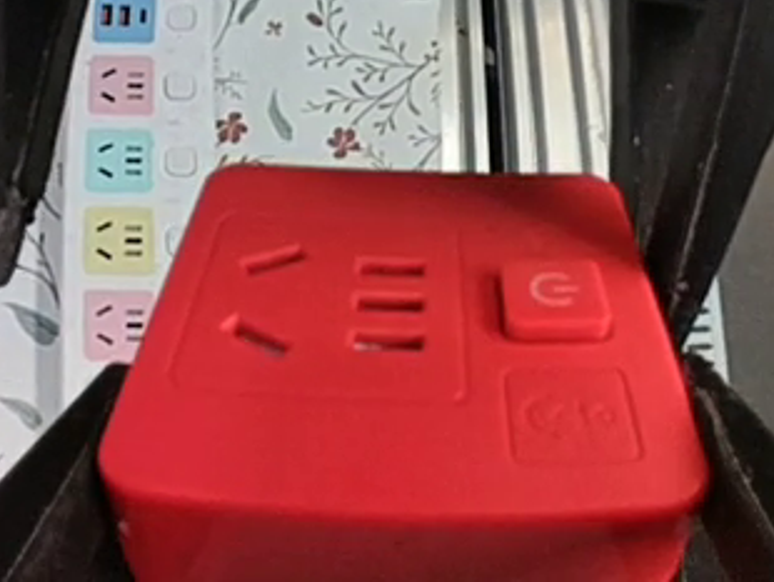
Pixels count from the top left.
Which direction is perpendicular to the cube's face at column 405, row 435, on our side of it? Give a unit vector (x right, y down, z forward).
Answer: x=0.02, y=-0.72, z=-0.69
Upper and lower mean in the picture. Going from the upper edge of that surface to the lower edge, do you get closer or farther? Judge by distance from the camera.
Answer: Closer
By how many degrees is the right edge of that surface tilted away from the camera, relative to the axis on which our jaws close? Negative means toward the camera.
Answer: 2
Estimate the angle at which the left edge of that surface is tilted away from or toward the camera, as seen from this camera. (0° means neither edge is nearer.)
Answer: Toward by 3°
